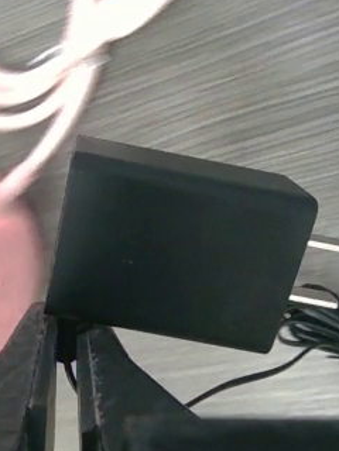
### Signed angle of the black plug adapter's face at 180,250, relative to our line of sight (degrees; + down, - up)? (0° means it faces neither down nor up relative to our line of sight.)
19

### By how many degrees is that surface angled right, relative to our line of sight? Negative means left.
7

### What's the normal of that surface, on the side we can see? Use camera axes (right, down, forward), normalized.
x=0.10, y=0.28, z=-0.95

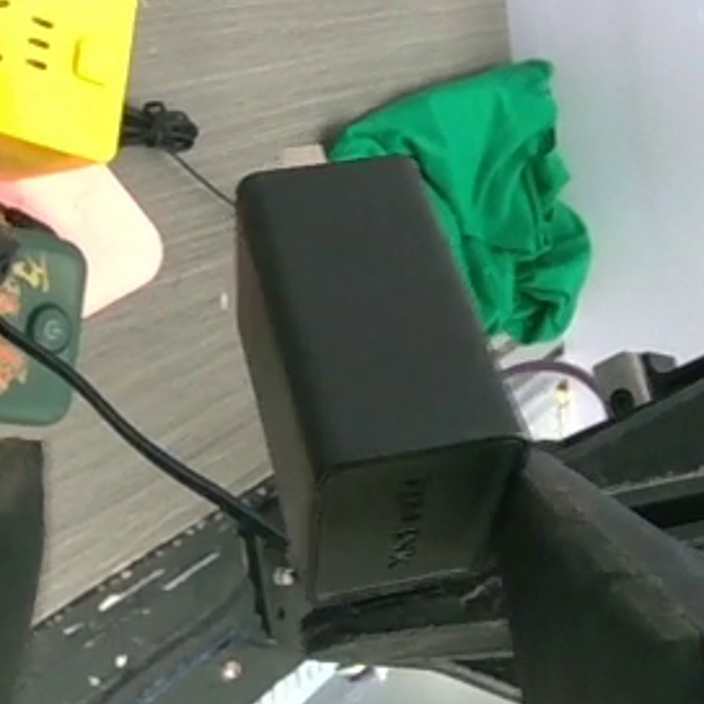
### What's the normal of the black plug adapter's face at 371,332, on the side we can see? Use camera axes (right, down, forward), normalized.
x=0.05, y=-0.57, z=-0.82

